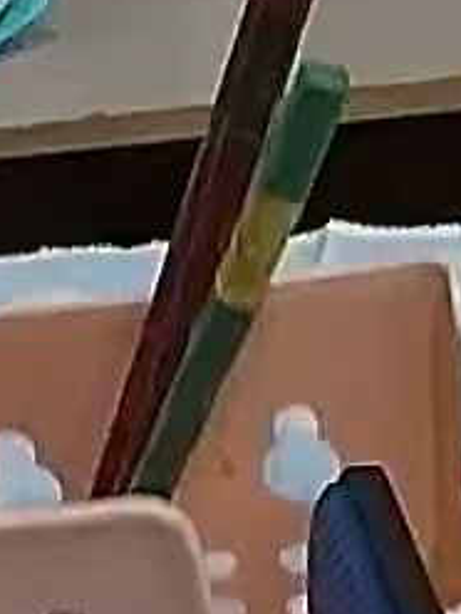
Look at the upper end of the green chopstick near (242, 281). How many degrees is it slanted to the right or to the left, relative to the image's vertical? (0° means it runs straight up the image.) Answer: 23° to the right.
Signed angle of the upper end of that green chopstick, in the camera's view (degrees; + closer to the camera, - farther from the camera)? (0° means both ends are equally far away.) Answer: 34
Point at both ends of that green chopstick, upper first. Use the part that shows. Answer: (333, 63) and (147, 499)
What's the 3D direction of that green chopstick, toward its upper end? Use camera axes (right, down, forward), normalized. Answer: [0.32, -0.76, -0.56]
